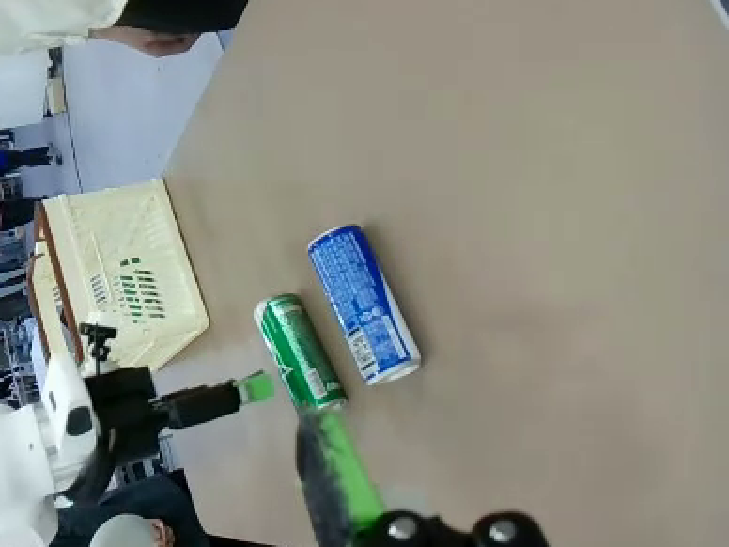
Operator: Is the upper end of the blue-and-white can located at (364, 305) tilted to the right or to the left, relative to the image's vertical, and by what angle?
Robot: To the left by 24°.
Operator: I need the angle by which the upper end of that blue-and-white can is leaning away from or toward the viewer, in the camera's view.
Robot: Away from the viewer by 14°.
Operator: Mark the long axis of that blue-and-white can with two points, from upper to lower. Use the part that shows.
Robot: (330, 231) and (397, 379)
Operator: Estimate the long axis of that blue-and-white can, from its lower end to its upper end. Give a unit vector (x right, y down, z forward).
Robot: (-0.42, -0.86, 0.28)
